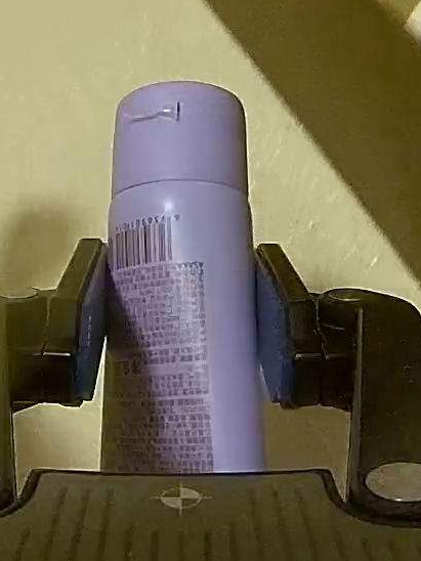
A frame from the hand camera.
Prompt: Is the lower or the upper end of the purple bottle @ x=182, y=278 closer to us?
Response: The lower end

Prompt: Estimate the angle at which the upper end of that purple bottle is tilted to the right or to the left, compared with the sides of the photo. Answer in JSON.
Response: {"direction": "none", "degrees": 0}

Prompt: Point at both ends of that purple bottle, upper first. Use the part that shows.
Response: x=183, y=82 and x=181, y=473

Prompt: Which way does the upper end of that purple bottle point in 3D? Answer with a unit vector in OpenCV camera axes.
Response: x=-0.01, y=-0.97, z=0.26

